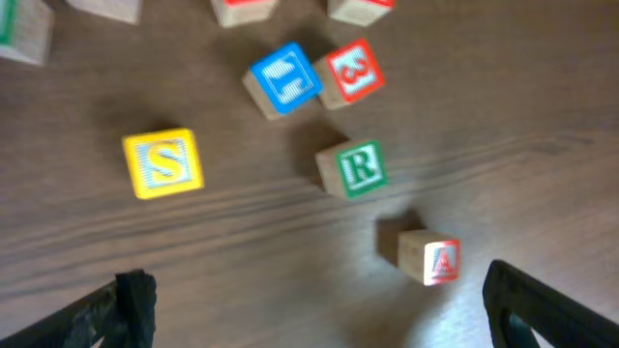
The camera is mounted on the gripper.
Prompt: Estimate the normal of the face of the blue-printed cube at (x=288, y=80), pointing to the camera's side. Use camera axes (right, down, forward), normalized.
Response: [0.32, 0.07, -0.94]

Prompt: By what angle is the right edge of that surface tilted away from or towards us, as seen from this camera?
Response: 15° away from us

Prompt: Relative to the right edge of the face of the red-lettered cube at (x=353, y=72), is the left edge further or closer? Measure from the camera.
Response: Closer

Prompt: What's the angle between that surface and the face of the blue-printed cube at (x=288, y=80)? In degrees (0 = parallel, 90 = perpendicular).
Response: 0°

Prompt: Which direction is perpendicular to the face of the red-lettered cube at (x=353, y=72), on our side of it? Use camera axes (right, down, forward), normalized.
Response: [0.32, 0.08, -0.94]

